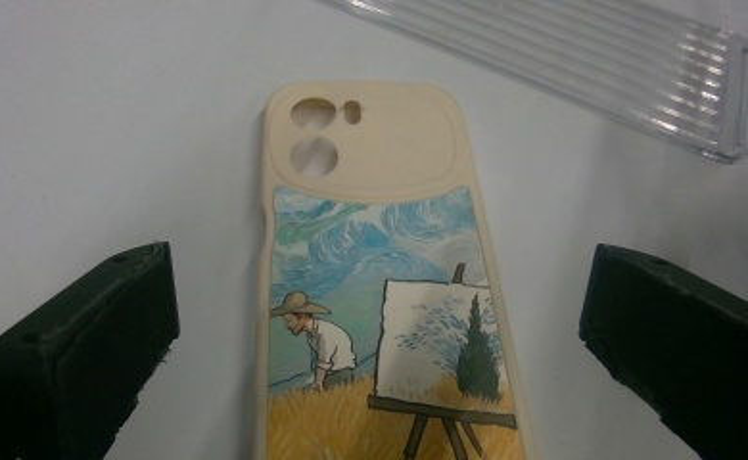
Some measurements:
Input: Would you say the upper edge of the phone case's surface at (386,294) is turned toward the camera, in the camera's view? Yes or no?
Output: No
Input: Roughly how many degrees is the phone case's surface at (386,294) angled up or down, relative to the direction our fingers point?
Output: Up by 45 degrees
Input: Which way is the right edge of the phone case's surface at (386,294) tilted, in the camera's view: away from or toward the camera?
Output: Away
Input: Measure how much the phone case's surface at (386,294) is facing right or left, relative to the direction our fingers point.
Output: Right by 5 degrees
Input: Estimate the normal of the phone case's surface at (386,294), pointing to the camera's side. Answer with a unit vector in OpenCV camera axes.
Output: [0.13, -0.45, -0.88]
